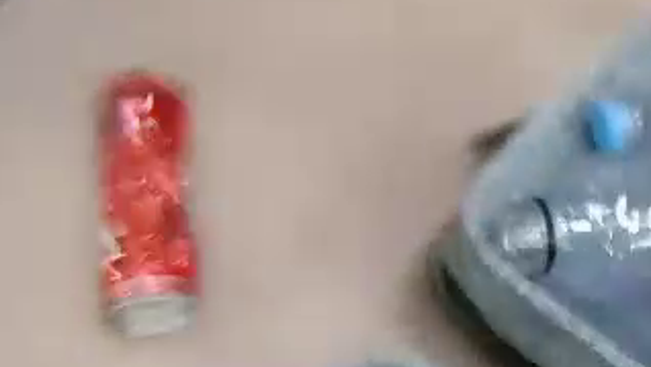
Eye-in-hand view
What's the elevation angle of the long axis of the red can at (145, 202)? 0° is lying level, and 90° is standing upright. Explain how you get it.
Ends: upper (147, 71); lower (152, 333)
Axis, lower to upper (right, down, forward): (-0.14, -0.86, 0.49)
Up: (0.07, -0.45, -0.89)
Result: 3°
